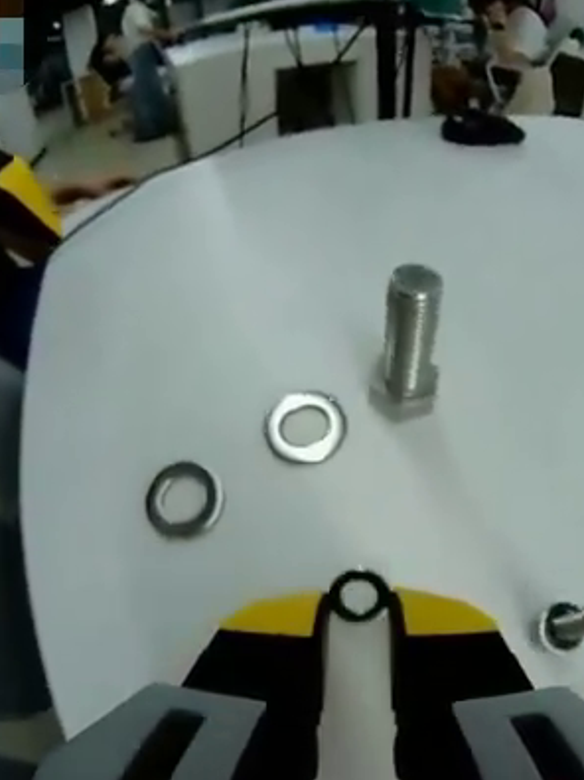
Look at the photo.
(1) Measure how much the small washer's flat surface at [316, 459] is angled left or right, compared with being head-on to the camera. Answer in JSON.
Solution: {"direction": "left", "degrees": 6}
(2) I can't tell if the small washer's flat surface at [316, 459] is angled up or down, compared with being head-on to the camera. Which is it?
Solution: up
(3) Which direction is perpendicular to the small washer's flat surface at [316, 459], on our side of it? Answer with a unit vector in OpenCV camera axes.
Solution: [-0.14, -0.61, -0.78]
